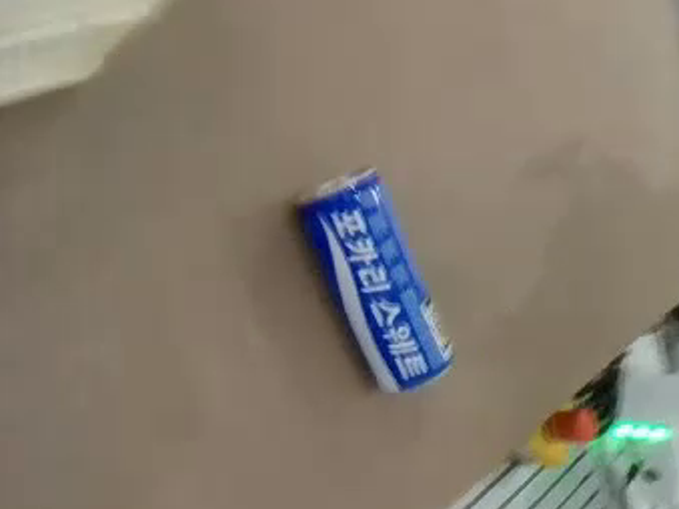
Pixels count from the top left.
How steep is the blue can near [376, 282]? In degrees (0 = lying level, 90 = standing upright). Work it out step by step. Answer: Ends: lower [418, 385]; upper [336, 178]
Axis, upper to lower (right, down, forward): (0.38, 0.91, 0.19)
Up: (0.63, -0.12, -0.77)
Result: 1°.
